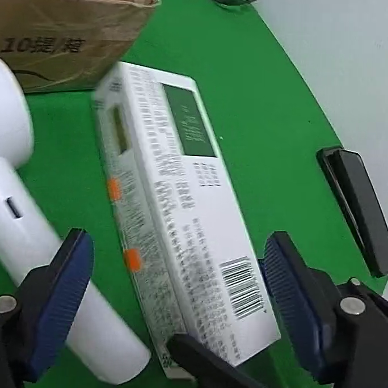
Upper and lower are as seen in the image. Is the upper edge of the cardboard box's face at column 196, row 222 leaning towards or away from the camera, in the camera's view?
Away.
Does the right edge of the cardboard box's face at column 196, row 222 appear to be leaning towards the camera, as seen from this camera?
No.
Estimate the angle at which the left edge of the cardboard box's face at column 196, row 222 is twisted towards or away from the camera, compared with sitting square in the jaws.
31° towards.
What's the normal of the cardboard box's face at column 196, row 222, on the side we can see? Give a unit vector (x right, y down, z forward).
(0.56, -0.36, -0.75)
